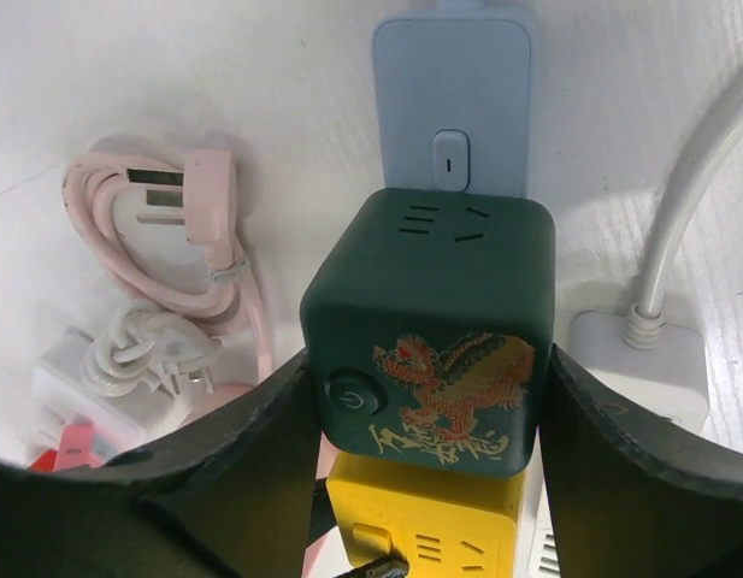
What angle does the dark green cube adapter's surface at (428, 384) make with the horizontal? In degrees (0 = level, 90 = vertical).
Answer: 8°.
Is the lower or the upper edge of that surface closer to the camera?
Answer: Upper.
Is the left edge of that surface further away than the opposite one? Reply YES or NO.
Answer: YES
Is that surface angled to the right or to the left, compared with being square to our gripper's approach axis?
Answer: Left.
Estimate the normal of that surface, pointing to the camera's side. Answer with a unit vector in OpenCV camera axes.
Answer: [-0.29, 0.53, -0.80]
